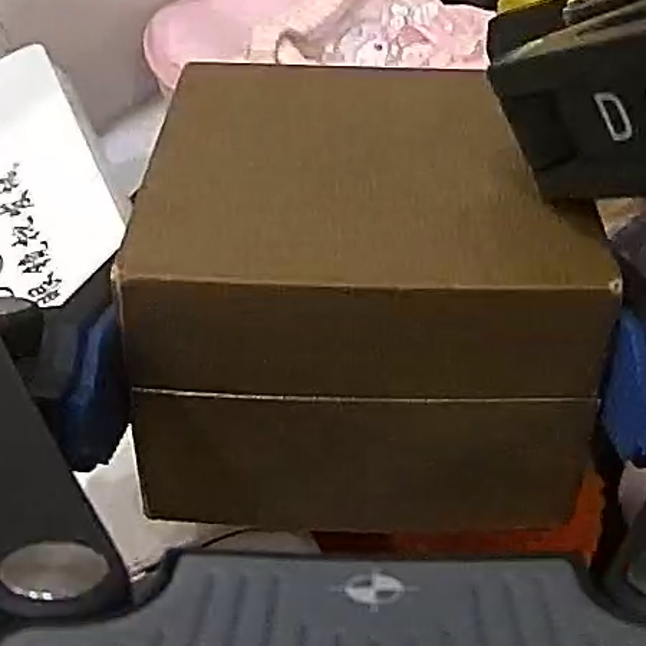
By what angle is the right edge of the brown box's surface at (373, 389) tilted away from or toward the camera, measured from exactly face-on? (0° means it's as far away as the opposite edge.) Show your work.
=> Normal (right, down, forward): [-0.05, 0.63, -0.78]
Result: toward by 1°
